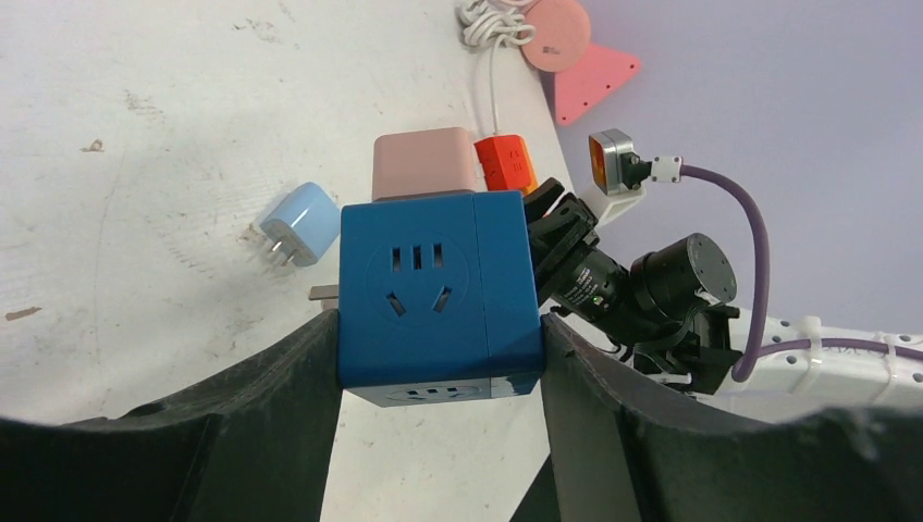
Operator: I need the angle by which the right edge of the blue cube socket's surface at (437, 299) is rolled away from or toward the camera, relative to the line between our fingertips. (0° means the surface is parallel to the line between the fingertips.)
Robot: toward the camera by 3 degrees
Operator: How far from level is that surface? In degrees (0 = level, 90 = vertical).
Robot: 56 degrees
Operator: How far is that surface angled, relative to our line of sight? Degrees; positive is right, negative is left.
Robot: -6
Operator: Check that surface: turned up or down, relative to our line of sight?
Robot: up
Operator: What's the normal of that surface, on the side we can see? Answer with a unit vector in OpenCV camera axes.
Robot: [-0.06, -0.39, -0.92]
